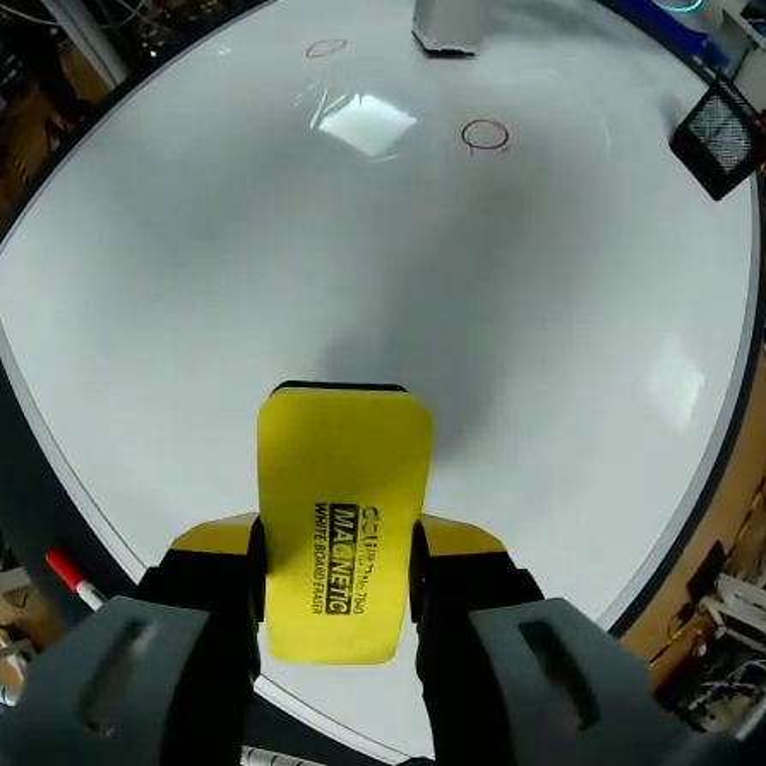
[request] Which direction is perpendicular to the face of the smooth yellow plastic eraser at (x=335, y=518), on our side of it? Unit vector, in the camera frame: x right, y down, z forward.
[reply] x=0.13, y=0.02, z=-0.99
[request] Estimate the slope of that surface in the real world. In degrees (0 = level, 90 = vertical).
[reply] 10 deg.
